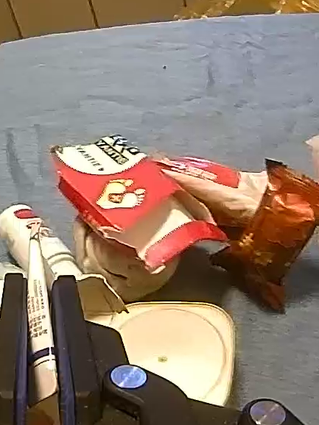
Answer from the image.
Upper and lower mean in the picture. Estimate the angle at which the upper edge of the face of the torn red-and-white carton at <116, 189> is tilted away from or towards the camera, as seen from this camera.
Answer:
Away by 44 degrees
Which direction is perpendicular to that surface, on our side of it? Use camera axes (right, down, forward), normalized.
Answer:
x=0.02, y=-0.65, z=-0.76
